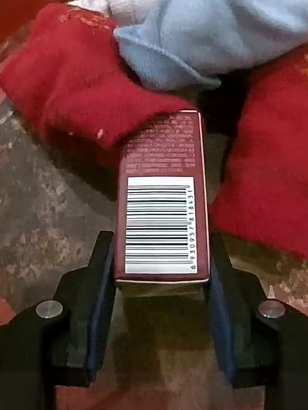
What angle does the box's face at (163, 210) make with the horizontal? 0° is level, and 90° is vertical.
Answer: 5°
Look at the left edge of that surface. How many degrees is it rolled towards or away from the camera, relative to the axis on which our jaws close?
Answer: 1° away
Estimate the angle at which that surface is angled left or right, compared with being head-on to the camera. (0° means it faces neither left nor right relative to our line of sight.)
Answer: 0°
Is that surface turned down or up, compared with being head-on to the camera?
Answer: up
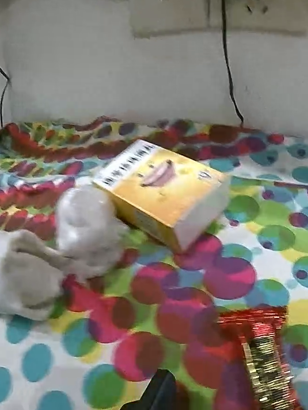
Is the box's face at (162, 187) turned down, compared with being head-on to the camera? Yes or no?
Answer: no
